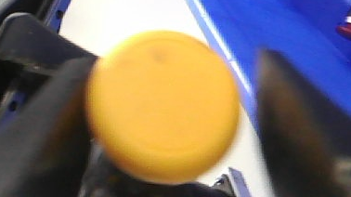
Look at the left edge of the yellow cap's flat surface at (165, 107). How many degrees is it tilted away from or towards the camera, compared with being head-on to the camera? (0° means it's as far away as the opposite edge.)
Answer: Towards by 4 deg.
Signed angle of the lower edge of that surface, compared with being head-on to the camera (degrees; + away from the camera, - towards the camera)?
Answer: -16
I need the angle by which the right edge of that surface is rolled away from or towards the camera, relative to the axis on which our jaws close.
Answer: Away by 5 deg.
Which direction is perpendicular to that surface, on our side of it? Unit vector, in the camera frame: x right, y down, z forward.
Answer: (0.09, -0.29, -0.95)
